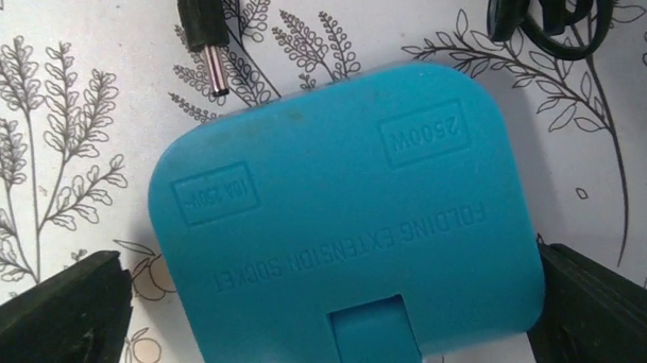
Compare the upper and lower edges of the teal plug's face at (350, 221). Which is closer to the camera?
Upper.

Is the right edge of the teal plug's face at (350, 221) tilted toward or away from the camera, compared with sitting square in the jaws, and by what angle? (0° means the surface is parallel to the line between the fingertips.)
Away by 1 deg.

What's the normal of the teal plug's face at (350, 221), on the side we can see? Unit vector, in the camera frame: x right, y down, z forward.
x=-0.02, y=0.26, z=-0.97

